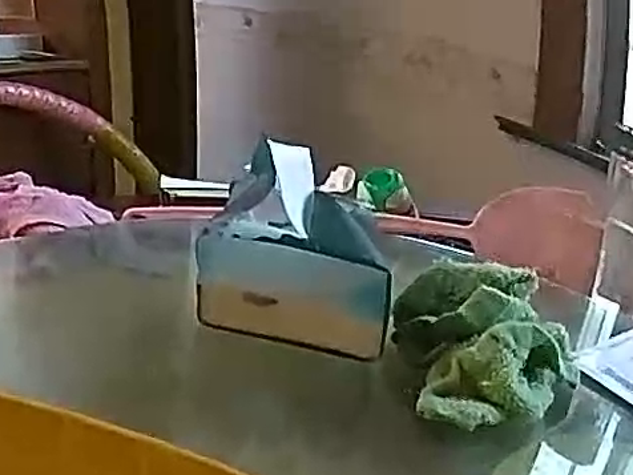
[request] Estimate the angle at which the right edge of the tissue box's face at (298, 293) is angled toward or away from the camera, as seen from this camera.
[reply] 1 degree toward
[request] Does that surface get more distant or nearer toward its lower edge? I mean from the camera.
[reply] more distant
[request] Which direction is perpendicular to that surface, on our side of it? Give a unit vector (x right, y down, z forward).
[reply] x=0.00, y=0.18, z=-0.98
